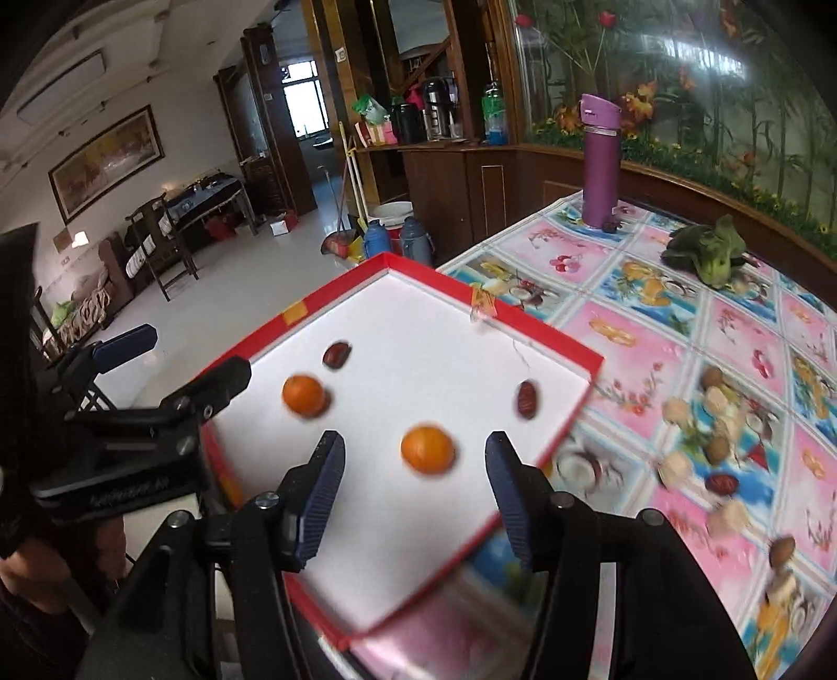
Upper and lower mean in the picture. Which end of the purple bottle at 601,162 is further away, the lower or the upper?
lower
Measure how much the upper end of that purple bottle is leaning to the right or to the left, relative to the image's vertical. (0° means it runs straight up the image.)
1 deg right
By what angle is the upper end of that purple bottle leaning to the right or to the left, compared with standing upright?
5 deg left
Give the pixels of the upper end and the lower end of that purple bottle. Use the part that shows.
599,95 and 598,229
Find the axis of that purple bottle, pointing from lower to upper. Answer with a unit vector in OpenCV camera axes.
(-0.18, -0.73, -0.66)
